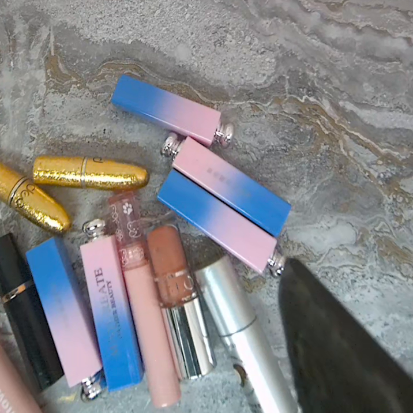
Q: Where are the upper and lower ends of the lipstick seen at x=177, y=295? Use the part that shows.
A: x=160, y=226 and x=197, y=377
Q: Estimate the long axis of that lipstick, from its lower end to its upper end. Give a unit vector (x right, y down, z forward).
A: [-0.28, -0.96, -0.04]
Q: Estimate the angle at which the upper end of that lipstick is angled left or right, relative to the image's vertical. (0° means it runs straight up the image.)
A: 14° left
